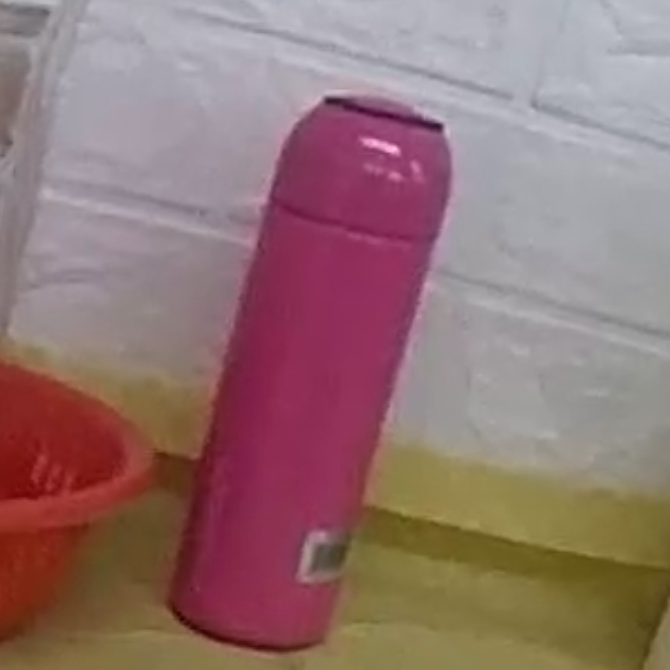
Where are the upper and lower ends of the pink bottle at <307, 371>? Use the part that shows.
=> <390, 103> and <235, 642>
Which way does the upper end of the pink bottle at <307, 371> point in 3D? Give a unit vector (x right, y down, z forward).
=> [0.26, -0.95, -0.18]
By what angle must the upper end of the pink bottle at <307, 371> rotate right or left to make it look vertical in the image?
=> Turn it 16° left.
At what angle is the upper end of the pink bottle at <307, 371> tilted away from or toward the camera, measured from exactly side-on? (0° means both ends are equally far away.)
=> 12° toward.
